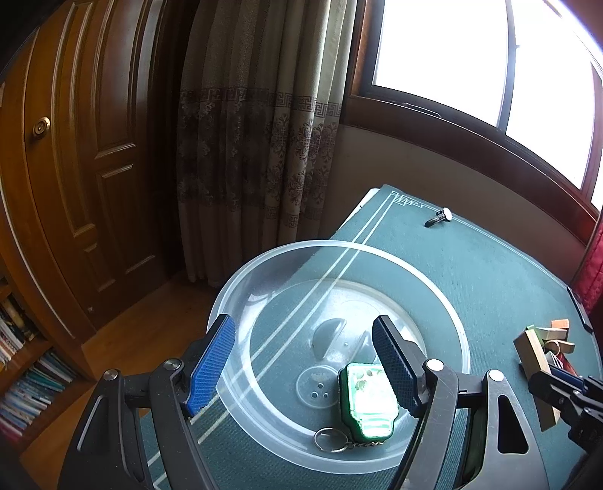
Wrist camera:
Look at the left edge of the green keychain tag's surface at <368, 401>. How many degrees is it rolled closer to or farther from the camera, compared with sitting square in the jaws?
3° closer to the camera.
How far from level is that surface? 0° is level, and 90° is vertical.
3°.
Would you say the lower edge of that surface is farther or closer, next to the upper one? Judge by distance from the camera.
Closer.
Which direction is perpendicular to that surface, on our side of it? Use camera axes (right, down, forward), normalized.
x=0.07, y=-0.79, z=-0.60
